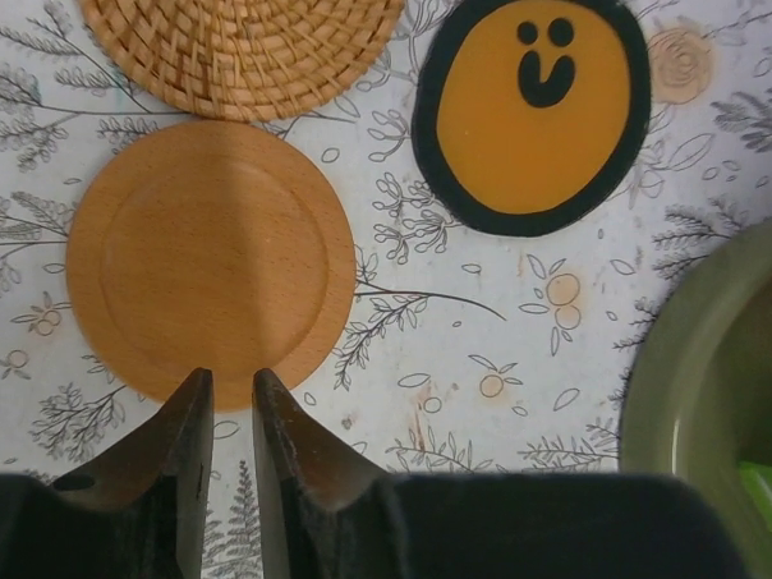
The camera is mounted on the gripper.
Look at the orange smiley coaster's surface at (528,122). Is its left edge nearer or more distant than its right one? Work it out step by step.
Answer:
Normal (right, down, forward): (0.37, 0.03, -0.93)
Result: nearer
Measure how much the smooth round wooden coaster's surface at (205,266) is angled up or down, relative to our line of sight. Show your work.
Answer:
Normal (right, down, forward): (0.36, 0.05, -0.93)
Result: 0°
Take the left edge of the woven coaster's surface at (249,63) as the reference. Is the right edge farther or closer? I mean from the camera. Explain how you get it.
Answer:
Normal (right, down, forward): (0.38, 0.03, -0.93)
Result: farther
